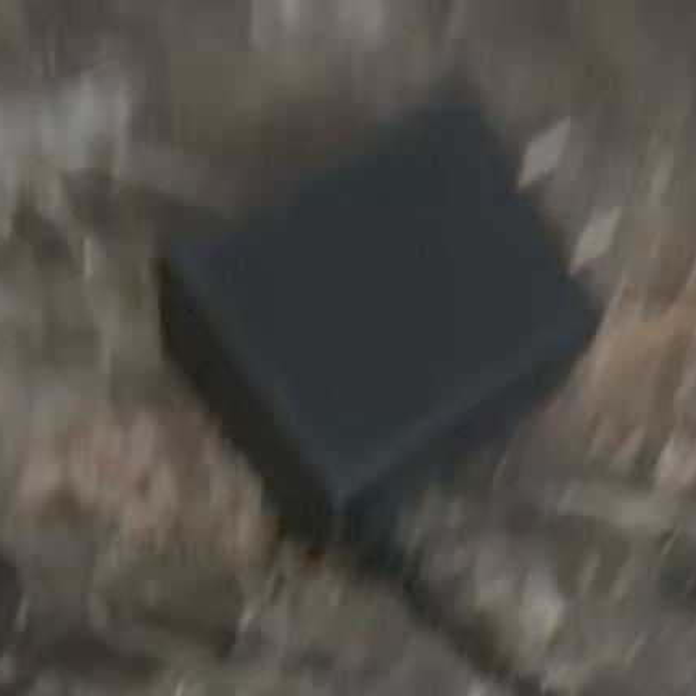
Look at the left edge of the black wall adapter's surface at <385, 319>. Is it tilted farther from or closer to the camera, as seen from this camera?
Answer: closer to the camera
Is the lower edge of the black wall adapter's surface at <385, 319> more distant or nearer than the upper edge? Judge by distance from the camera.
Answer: nearer
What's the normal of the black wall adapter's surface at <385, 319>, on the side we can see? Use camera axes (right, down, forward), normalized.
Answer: [0.13, -0.47, -0.88]
